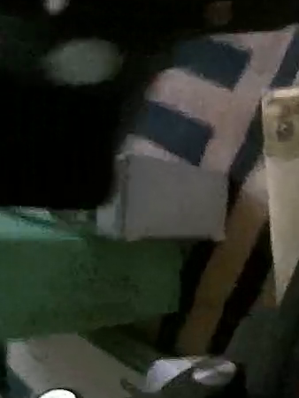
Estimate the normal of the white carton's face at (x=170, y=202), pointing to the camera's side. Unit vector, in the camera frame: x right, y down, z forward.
[0.66, 0.08, -0.74]
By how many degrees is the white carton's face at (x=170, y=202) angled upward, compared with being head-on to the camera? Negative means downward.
-7
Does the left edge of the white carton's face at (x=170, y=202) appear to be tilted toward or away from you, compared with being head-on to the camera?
toward me
